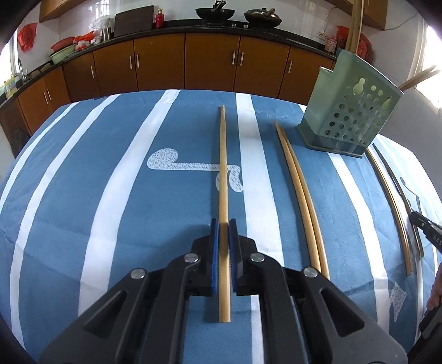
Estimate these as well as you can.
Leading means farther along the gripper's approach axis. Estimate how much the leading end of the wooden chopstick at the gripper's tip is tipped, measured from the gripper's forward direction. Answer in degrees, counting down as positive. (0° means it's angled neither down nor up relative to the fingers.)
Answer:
-36
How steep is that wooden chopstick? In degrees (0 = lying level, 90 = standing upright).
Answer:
1 deg
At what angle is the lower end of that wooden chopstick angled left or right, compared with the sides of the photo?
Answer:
0 deg
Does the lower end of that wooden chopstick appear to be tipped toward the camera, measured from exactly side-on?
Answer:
yes
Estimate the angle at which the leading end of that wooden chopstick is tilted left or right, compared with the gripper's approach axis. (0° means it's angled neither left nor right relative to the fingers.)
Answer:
0 deg
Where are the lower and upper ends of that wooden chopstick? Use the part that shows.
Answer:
[224, 322] and [222, 105]
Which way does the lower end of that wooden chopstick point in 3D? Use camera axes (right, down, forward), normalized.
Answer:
[0.00, 0.77, -0.63]
